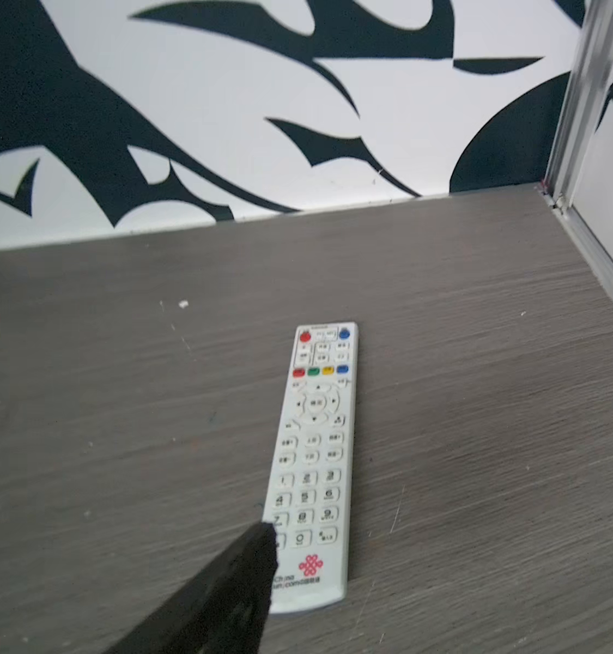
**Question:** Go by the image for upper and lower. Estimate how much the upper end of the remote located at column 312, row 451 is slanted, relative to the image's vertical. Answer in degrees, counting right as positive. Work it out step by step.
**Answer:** Ends: upper column 322, row 320; lower column 301, row 611
Result: 4

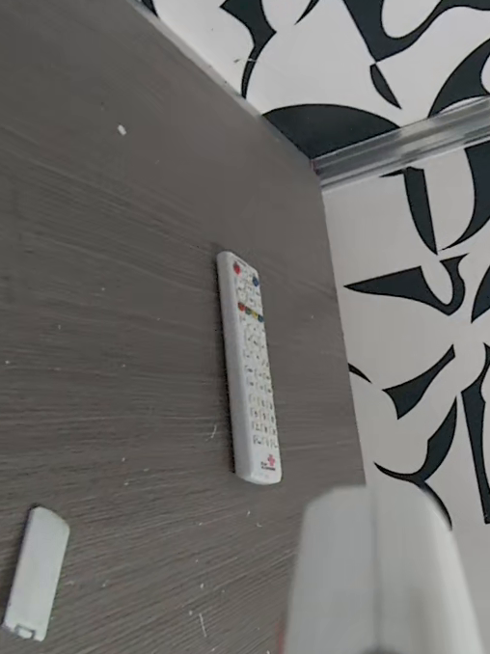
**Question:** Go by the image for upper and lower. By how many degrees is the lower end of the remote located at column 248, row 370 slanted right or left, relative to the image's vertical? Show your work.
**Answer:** Ends: lower column 258, row 485; upper column 238, row 250
Result: Right by 5°

